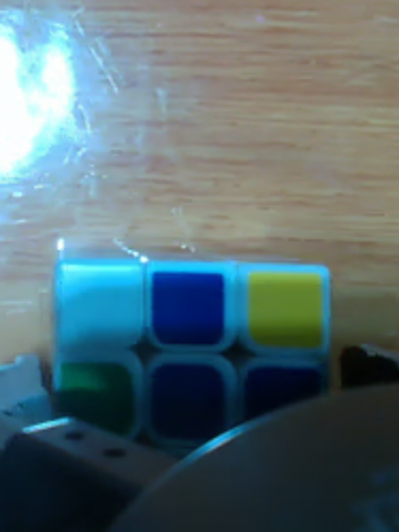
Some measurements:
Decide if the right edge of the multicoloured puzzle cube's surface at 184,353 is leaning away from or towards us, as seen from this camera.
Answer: away from us
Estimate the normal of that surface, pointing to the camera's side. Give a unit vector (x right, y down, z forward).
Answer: [0.16, 0.05, -0.98]
